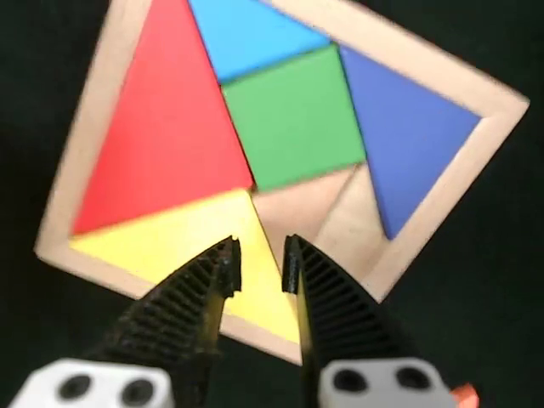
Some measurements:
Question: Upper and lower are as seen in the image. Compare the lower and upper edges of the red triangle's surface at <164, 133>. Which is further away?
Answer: Lower

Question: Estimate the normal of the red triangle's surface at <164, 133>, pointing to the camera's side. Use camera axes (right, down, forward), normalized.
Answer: (-0.04, 0.39, -0.92)

